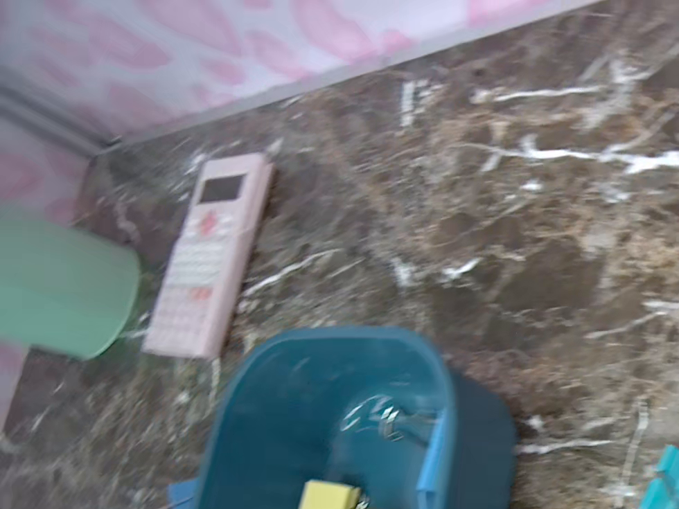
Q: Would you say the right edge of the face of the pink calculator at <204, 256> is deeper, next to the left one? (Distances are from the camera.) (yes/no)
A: no
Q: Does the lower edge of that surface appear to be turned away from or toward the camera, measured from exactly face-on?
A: toward
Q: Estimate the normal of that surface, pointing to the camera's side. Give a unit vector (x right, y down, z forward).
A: x=-0.75, y=-0.41, z=-0.52
